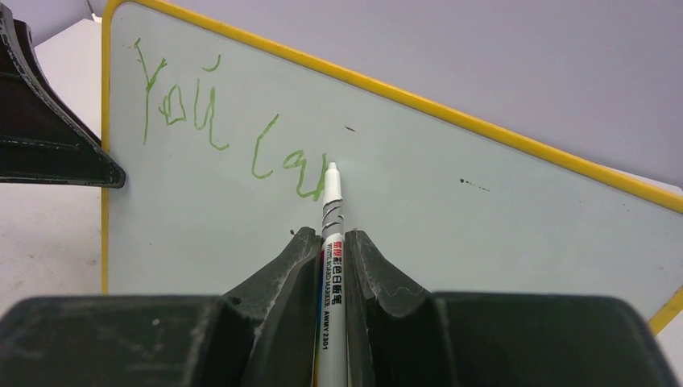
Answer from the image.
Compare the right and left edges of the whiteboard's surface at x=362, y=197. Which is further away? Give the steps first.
Normal (right, down, forward): (-0.34, 0.27, -0.90)
Result: left
